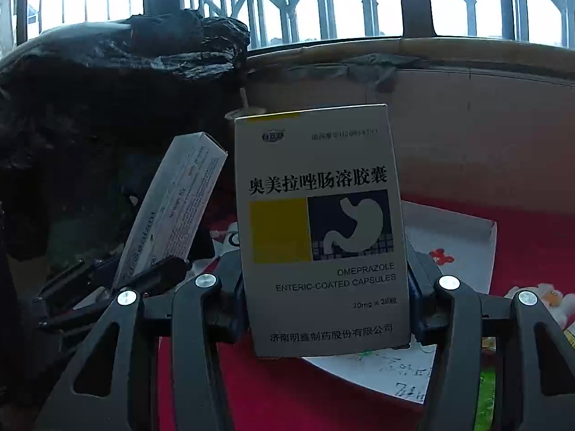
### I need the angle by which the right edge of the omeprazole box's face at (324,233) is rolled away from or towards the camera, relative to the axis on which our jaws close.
away by 2°

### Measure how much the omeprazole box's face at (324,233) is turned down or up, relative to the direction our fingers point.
up by 29°

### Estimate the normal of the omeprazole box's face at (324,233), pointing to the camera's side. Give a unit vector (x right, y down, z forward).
[-0.09, -0.03, -1.00]

